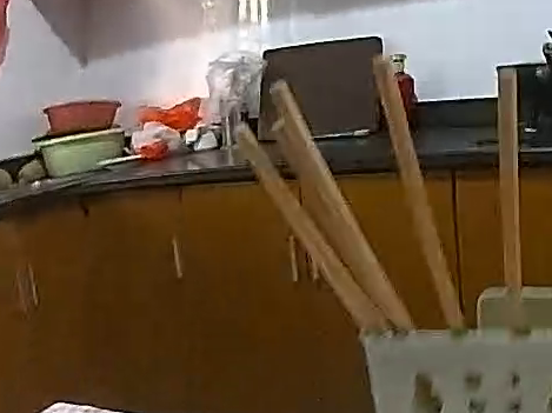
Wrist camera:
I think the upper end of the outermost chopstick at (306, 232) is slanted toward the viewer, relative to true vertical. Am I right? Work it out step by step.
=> Ends: upper (238, 128); lower (379, 334)
Axis, lower to upper (right, down, forward): [-0.57, -0.79, -0.23]
Up: [-0.10, -0.99, -0.11]
Result: yes
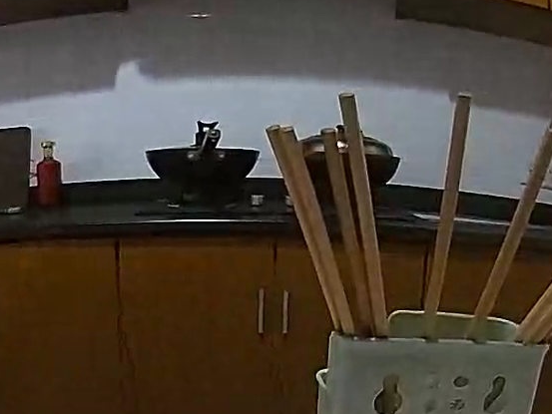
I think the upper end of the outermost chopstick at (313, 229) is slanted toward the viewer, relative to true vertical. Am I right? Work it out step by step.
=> Ends: upper (277, 125); lower (346, 336)
Axis, lower to upper (right, down, forward): [-0.30, -0.87, -0.39]
Up: [0.04, -1.00, -0.03]
Result: yes
